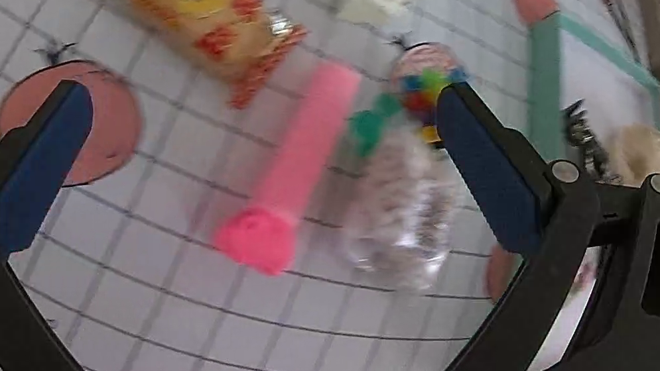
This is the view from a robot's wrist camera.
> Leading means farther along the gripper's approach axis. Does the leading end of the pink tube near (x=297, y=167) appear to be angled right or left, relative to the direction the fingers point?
right
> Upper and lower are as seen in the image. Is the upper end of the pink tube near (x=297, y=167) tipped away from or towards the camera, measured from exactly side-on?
away
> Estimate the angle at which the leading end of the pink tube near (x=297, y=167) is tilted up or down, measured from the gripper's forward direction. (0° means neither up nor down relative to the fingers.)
up by 34 deg
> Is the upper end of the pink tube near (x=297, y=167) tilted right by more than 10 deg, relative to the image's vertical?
yes
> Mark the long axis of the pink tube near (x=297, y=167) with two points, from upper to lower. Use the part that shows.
(x=342, y=63) and (x=246, y=267)
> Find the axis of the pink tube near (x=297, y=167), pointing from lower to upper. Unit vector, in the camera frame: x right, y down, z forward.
x=0.36, y=-0.91, z=0.22
